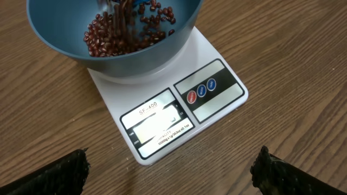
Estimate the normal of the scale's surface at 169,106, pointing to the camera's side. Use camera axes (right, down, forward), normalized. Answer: [0.00, -0.29, -0.96]
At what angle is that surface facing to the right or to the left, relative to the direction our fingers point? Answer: 0 degrees
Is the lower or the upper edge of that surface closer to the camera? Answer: the lower edge
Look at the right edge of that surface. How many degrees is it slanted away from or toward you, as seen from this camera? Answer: toward me by 1 degree
